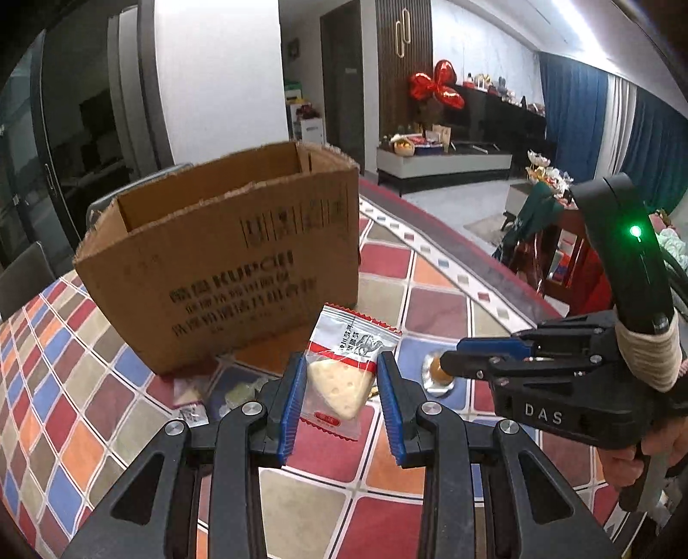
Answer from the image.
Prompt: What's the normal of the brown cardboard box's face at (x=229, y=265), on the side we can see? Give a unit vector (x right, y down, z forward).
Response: [0.44, 0.59, -0.67]

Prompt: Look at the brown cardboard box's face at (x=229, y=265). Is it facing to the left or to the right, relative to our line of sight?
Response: To the right

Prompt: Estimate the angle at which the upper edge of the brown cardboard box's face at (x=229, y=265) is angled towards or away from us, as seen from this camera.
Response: Towards us by 34°

